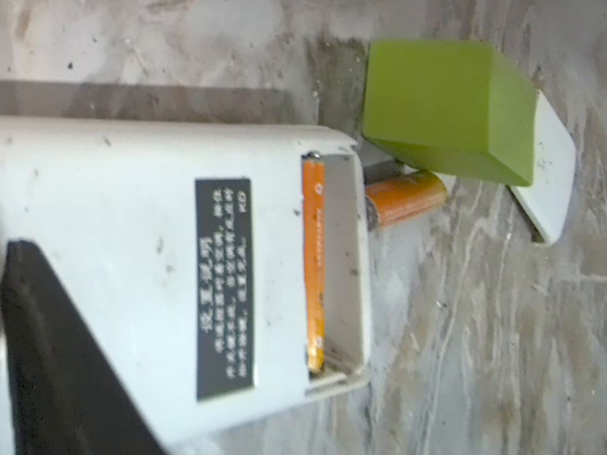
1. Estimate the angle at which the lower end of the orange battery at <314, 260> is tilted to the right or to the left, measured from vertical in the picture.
right by 1°
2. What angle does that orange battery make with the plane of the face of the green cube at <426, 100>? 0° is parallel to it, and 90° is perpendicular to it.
16°
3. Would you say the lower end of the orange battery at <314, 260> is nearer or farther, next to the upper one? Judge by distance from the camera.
farther
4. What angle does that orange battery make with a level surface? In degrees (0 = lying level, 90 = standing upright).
1°
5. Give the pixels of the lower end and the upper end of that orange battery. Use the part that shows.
<316, 374> and <312, 155>
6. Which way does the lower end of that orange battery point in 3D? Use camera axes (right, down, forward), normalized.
(-0.09, 0.98, 0.17)
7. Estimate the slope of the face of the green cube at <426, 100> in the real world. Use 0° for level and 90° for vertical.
90°
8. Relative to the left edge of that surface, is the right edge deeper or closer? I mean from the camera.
closer
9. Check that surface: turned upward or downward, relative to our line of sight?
up
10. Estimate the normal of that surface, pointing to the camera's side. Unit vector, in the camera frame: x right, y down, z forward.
(-0.44, -0.18, -0.88)
